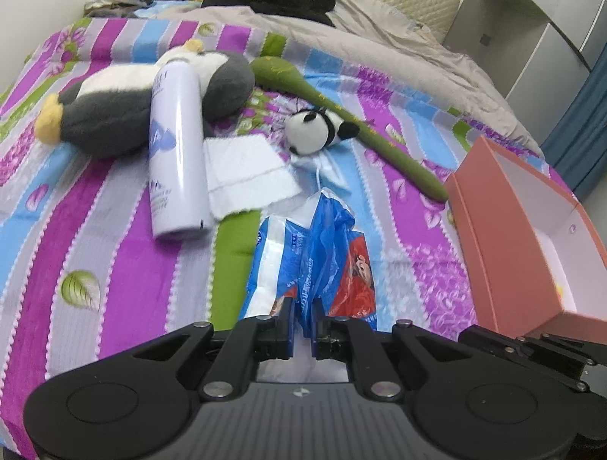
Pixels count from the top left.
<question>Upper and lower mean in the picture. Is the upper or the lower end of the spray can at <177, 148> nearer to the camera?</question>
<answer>lower</answer>
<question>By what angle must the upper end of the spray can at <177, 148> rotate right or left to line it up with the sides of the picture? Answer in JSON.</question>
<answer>{"turn": "right", "degrees": 3}</answer>
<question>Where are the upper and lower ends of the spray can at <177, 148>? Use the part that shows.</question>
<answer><176, 59> and <186, 237></answer>
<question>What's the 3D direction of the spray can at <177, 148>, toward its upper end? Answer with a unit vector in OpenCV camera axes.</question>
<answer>[-0.23, -0.96, 0.17]</answer>
